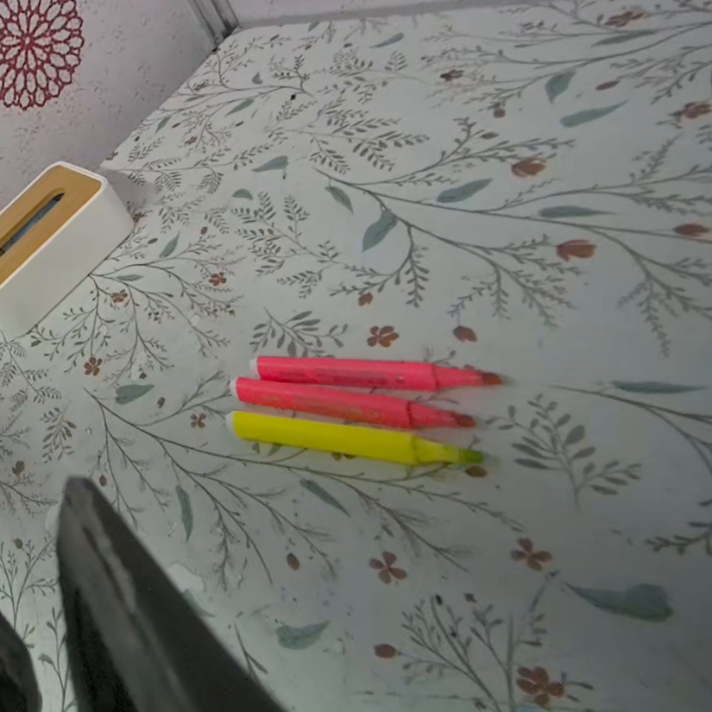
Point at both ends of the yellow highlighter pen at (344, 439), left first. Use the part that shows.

(230, 423) and (482, 459)

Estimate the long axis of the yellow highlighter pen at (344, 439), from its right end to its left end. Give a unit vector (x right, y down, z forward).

[-0.96, 0.04, 0.29]

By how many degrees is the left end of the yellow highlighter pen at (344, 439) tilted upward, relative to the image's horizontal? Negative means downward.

8

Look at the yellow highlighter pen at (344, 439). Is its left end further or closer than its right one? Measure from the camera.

Further.

